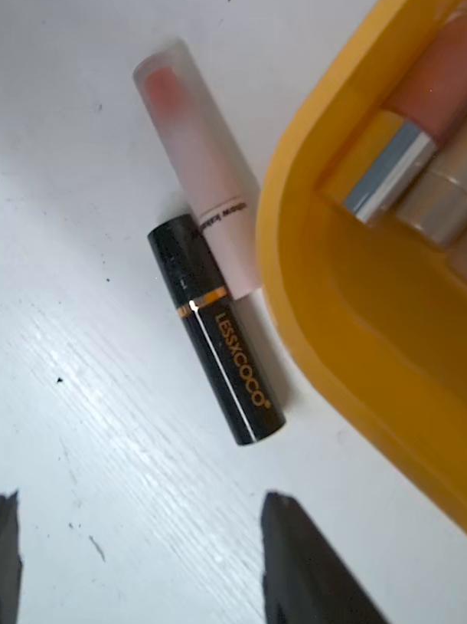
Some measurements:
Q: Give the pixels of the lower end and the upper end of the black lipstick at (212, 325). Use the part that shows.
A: (257, 442) and (171, 219)
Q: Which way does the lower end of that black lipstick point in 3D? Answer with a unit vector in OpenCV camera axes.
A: [0.38, 0.93, 0.05]
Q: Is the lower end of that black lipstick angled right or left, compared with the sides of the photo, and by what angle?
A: 21 deg right
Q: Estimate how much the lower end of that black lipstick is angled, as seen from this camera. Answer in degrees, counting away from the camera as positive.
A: 4
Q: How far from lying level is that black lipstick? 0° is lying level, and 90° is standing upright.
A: 1 deg
